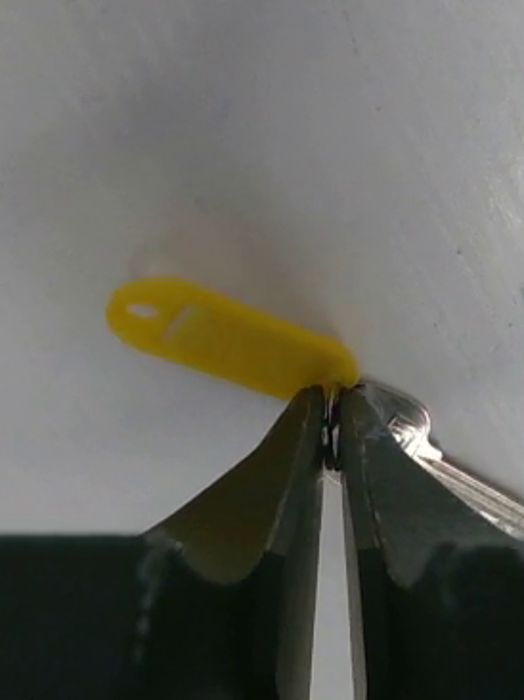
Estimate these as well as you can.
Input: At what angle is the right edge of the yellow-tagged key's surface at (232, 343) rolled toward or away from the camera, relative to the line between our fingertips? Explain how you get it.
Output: Normal (right, down, forward): x=-0.16, y=0.49, z=-0.86
Line between the fingertips: x=0.99, y=0.00, z=-0.11
Result: 4 degrees toward
